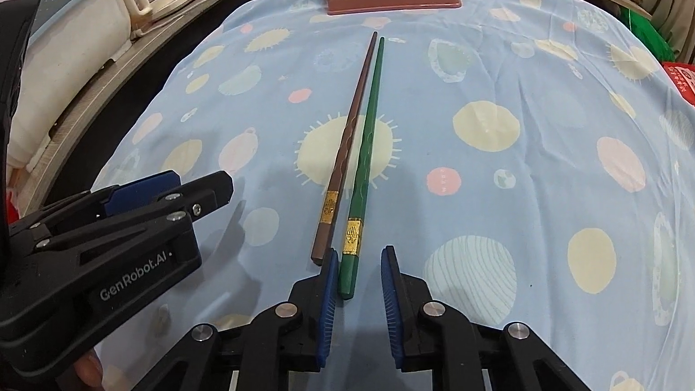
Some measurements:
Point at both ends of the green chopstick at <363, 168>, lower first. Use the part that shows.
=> <344, 299> and <382, 37>
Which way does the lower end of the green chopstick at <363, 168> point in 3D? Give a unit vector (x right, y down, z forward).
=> (-0.14, 0.83, -0.53)
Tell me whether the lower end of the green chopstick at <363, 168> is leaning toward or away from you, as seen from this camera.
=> Toward.
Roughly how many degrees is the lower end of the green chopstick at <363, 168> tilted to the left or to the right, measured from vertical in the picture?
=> 8 degrees left.
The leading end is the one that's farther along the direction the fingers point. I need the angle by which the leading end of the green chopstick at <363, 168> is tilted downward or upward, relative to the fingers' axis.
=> 41 degrees up.
